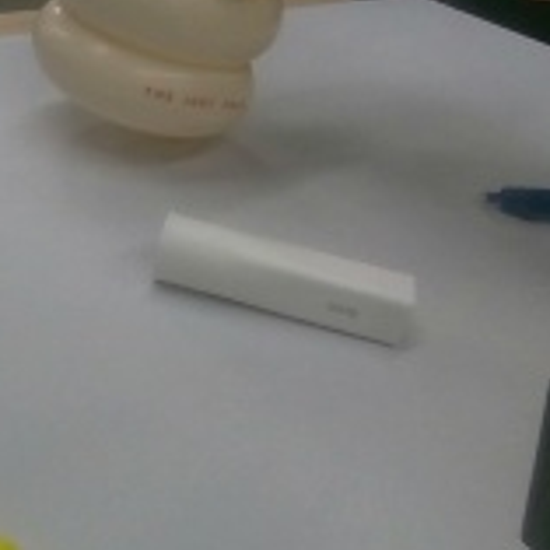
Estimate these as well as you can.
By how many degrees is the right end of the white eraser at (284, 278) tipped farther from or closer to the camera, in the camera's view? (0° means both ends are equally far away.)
farther from the camera by 3°
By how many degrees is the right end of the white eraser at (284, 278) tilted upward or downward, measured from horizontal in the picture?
downward by 15°
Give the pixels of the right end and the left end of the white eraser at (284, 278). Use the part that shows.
(414, 314) and (160, 243)
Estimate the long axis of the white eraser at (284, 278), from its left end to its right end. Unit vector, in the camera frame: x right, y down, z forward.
x=0.96, y=0.28, z=0.04
